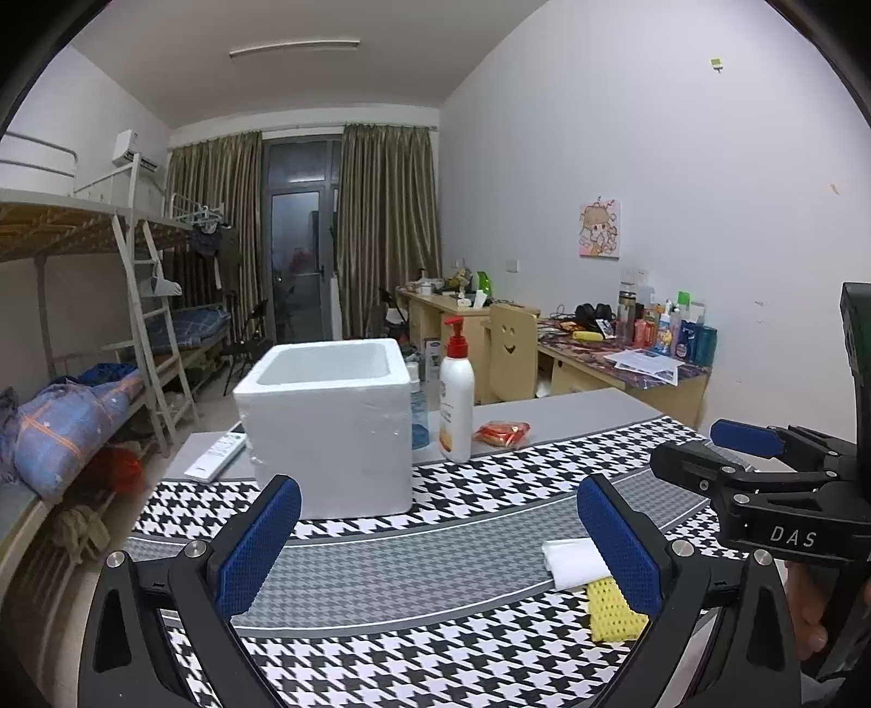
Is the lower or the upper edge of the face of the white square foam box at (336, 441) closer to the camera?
The upper edge.
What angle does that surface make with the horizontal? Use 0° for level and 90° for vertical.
89 deg.
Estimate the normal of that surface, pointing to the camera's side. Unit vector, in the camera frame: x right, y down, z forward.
x=0.20, y=0.27, z=-0.94
